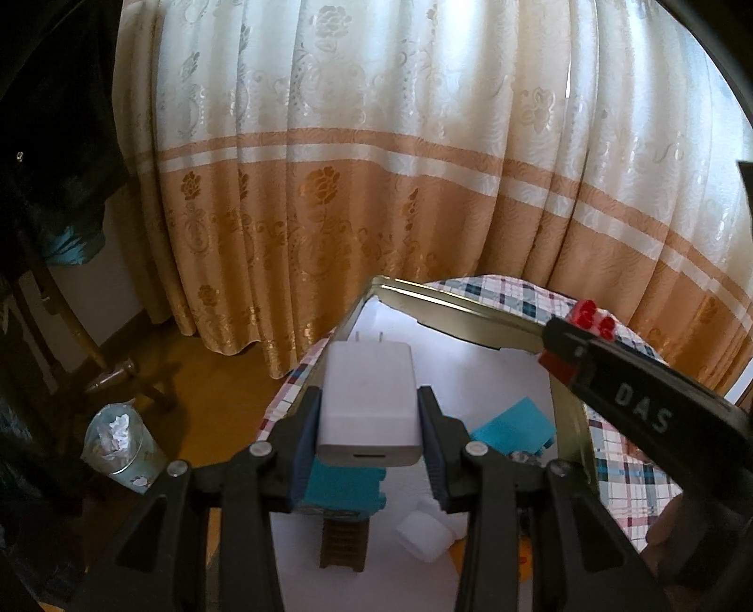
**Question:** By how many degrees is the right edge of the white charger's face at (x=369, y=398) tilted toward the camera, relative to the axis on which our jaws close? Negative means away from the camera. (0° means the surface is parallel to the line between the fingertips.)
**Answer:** 1

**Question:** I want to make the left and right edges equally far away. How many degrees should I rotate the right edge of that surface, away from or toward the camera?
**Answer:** turn it toward the camera by 1 deg

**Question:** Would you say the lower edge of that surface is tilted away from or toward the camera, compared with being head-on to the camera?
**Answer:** toward

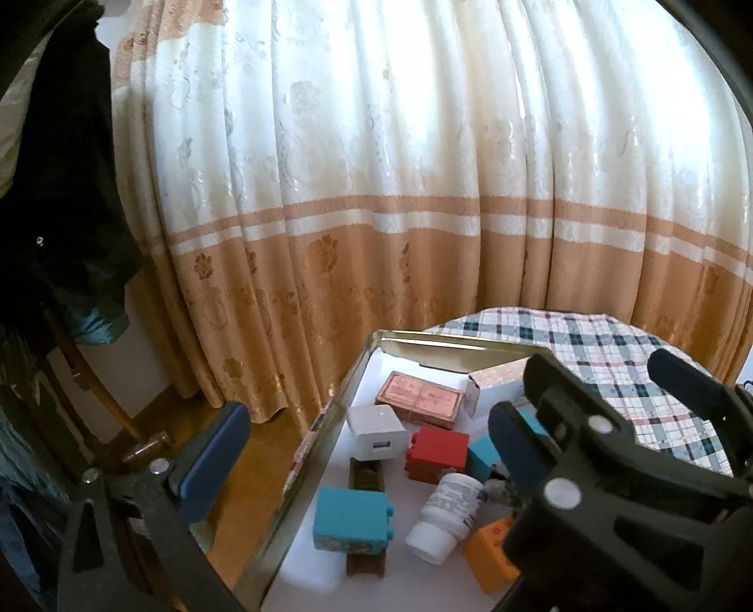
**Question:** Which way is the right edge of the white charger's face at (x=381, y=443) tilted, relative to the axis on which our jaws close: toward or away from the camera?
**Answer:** away

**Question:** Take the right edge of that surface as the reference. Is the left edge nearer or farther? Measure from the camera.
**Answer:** nearer

